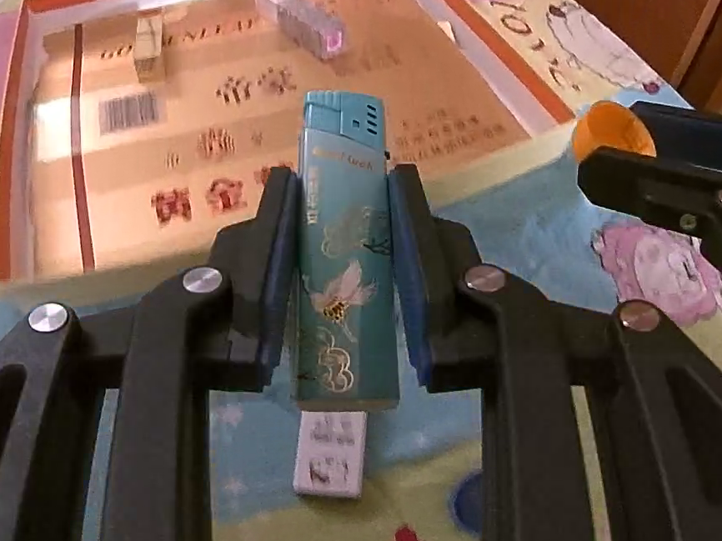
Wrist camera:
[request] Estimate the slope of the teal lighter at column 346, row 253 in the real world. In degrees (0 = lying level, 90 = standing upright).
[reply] 16 degrees
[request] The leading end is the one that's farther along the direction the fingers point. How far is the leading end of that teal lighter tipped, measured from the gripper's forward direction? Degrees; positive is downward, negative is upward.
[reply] -39
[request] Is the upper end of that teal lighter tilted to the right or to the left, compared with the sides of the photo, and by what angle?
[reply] 1 degree left
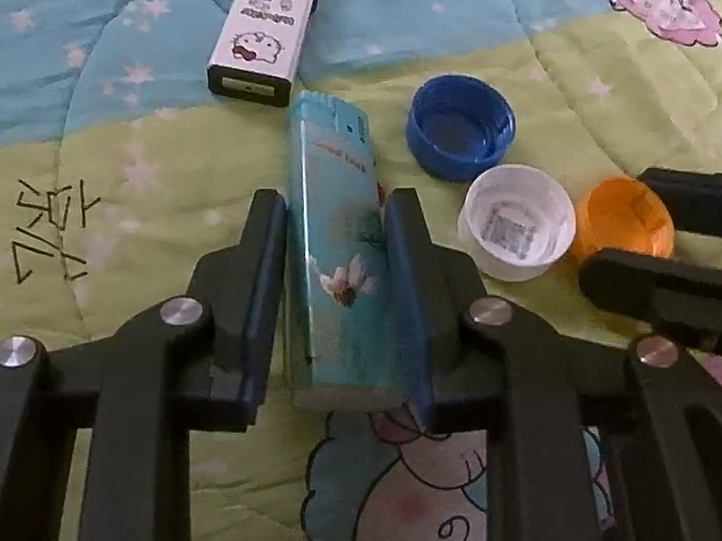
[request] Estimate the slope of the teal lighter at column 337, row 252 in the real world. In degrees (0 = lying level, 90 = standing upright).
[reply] 7 degrees
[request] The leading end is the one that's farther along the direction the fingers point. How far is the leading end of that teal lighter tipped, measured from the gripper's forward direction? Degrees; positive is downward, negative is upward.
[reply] -27
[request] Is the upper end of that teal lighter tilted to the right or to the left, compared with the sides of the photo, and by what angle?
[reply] 4 degrees left
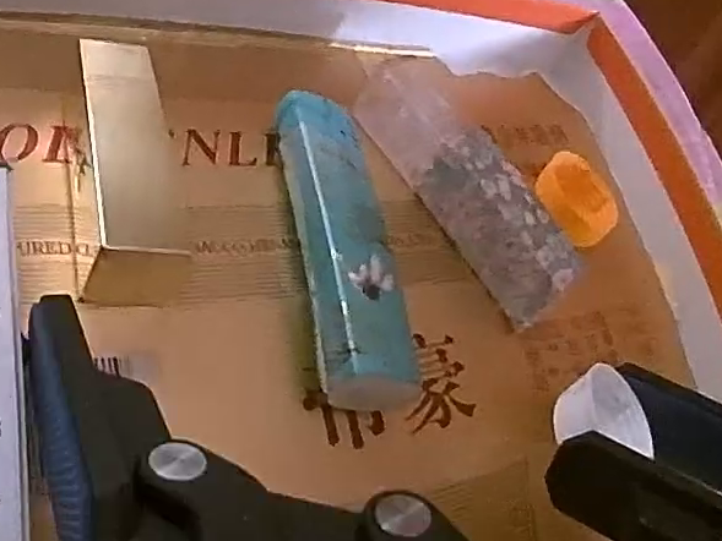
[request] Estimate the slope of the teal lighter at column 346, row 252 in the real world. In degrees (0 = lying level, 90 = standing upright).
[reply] 2 degrees
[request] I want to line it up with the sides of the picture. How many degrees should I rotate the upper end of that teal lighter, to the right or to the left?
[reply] turn it 12 degrees right
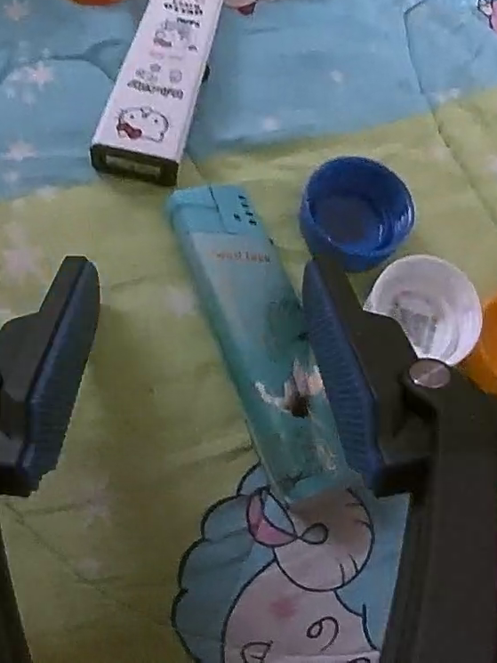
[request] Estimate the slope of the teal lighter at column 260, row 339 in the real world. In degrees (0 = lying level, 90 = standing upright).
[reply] 1 degree
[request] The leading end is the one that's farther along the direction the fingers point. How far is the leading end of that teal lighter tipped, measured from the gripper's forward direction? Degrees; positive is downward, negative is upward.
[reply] -39
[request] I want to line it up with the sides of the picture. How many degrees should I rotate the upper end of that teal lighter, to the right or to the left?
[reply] turn it 20 degrees right
